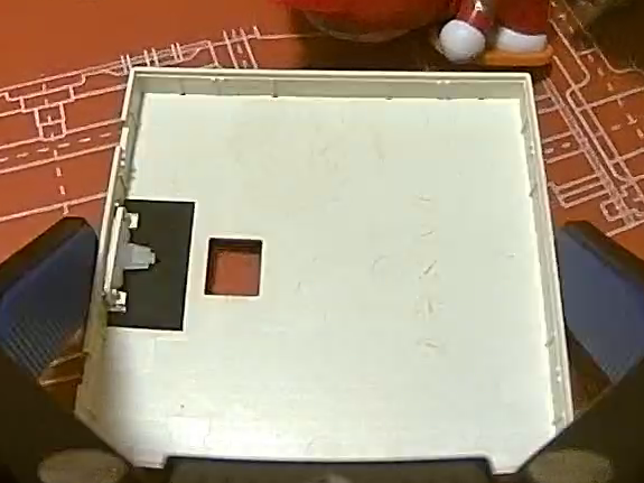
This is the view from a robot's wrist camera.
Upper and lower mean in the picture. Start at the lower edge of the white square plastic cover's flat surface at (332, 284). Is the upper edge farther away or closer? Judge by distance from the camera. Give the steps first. Normal (right, down, forward): [-0.01, -0.39, -0.92]
Result: farther away
